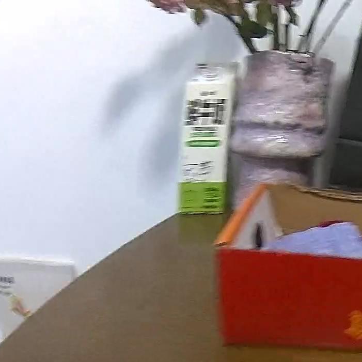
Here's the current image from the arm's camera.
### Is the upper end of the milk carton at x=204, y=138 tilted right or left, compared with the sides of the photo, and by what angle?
Right by 5°

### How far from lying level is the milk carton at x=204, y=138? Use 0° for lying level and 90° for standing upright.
88°

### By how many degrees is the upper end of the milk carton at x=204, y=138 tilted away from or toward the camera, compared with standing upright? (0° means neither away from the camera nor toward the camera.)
Away from the camera by 2°

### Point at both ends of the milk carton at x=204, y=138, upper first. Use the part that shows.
x=213, y=64 and x=200, y=213

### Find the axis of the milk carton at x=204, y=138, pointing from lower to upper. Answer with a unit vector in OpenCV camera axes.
[-0.02, -0.99, -0.14]

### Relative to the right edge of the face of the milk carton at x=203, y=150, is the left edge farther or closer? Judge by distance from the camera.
Farther

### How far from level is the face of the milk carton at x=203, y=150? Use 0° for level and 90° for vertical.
89°

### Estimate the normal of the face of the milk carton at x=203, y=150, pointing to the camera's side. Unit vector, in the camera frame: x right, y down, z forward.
[-0.29, 0.15, -0.95]

